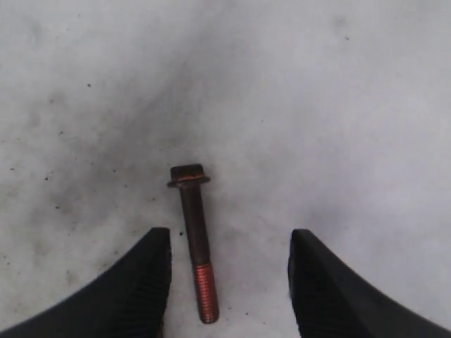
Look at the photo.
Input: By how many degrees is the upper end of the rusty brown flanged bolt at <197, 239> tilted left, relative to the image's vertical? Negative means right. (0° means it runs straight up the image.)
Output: 9
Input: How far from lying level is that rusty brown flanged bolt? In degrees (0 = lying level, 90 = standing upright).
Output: 4°
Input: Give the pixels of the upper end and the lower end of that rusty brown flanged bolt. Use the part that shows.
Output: <185, 164> and <211, 323>
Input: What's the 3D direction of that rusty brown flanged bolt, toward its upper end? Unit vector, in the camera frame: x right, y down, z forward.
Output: (-0.16, -0.99, -0.04)
